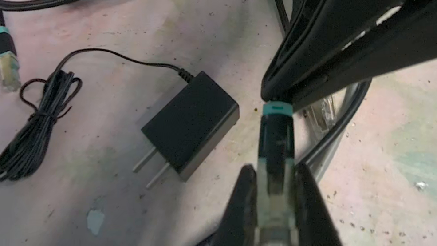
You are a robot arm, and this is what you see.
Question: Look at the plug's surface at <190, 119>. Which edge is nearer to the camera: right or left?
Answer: the right edge

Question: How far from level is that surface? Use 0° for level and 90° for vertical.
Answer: 0 degrees

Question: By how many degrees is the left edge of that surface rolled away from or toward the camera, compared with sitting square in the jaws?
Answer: toward the camera by 3 degrees

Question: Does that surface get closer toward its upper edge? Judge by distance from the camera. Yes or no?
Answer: no

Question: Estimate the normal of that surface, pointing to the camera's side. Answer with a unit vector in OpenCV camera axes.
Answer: x=-0.09, y=-0.32, z=-0.94

